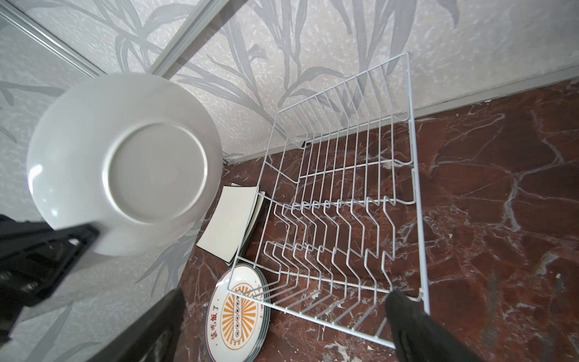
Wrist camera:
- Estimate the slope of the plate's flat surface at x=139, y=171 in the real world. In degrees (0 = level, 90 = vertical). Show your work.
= Normal (right, down, forward): [0.78, 0.25, -0.57]
Up: [-0.58, -0.47, -0.66]
Result: 79°
